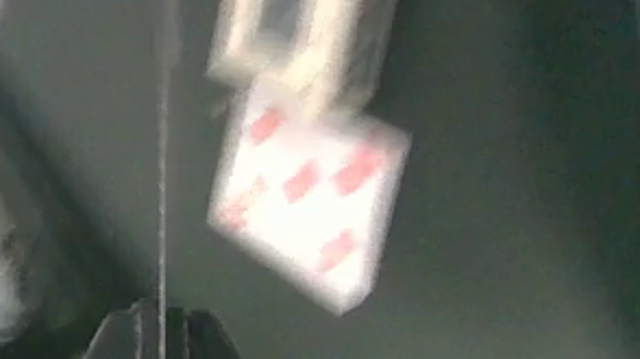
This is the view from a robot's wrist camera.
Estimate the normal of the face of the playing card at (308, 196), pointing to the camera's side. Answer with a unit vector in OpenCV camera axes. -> (-0.71, 0.08, -0.70)
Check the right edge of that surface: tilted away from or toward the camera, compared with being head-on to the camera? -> Toward
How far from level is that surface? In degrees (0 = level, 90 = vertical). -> 1 deg
